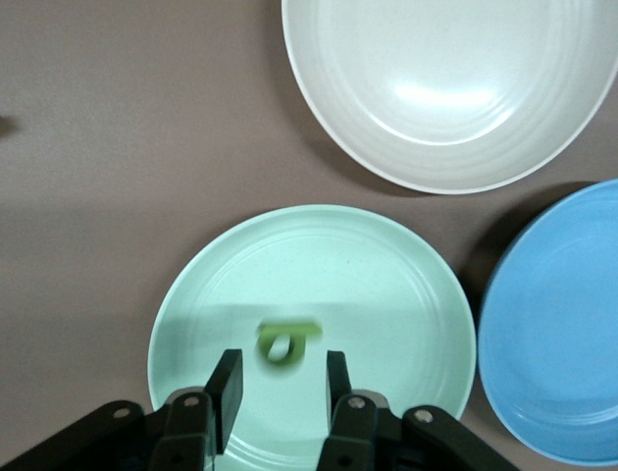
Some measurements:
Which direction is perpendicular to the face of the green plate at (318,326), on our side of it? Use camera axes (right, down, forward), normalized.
x=0.11, y=0.17, z=-0.98
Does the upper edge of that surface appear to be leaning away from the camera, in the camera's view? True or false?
False
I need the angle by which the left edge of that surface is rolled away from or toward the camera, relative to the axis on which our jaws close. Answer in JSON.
{"direction": "toward", "degrees": 6}
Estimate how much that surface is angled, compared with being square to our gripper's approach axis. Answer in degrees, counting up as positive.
-6
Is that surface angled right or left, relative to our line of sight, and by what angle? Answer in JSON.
{"direction": "right", "degrees": 8}
